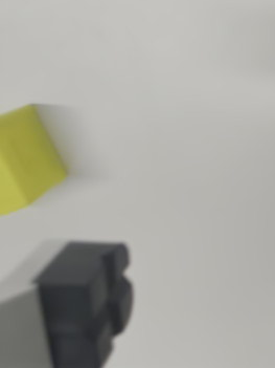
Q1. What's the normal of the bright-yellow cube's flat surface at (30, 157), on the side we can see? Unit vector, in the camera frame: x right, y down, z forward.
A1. [0.84, -0.32, -0.45]

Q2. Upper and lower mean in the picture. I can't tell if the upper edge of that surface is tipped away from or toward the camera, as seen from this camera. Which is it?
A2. away

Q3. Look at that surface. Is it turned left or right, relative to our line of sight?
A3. right

